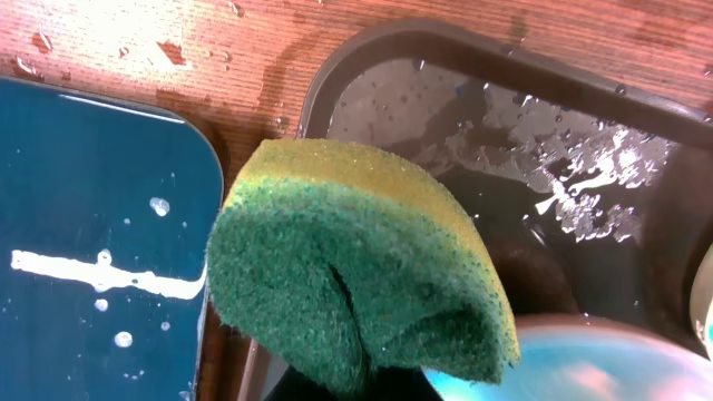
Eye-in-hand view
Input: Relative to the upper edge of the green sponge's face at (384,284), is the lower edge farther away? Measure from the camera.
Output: Yes.
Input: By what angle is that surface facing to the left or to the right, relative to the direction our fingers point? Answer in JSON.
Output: {"direction": "left", "degrees": 1}
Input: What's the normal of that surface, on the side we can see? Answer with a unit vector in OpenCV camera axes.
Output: [-0.01, 0.26, -0.97]
